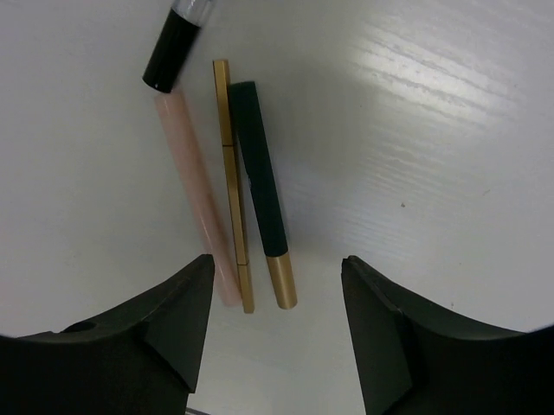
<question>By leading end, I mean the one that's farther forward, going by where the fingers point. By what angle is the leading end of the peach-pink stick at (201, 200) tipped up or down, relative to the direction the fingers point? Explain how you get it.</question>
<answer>Ends: upper (166, 90); lower (235, 305)
Axis, lower to upper (right, down, forward): x=-0.20, y=-0.89, z=-0.40
Fingers: x=0.00, y=-0.75, z=0.67
Result: up by 66°</answer>
